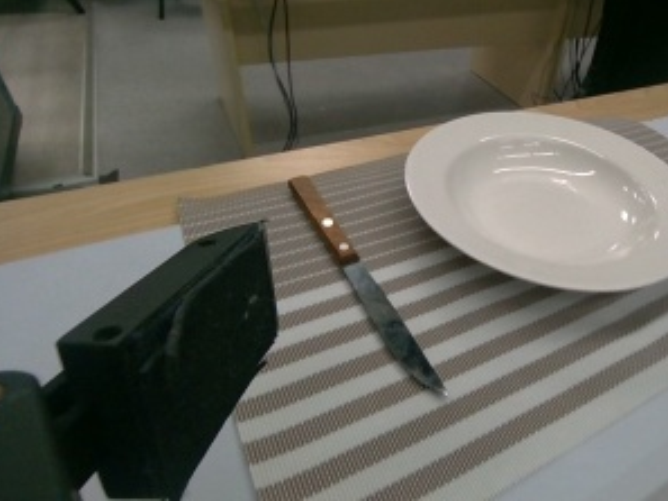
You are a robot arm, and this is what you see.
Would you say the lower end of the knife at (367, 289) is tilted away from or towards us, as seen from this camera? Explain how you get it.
Ends: lower (438, 400); upper (296, 177)
Axis, upper to lower (right, down, forward): [0.38, 0.63, -0.67]
Result: towards us
